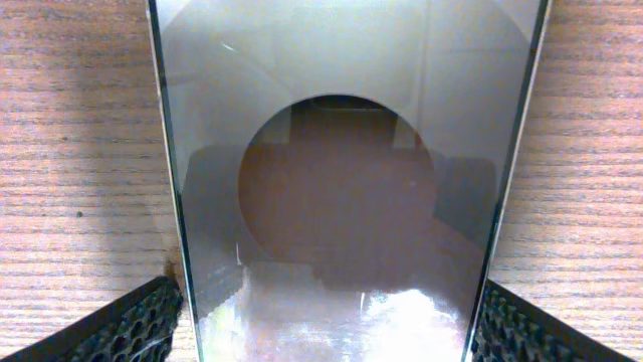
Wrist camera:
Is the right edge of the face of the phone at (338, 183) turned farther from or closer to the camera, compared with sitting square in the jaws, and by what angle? 0 degrees
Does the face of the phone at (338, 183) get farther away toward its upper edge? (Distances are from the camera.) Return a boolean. false
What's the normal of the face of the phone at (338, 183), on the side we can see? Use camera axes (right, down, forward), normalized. (-0.01, 0.33, -0.94)
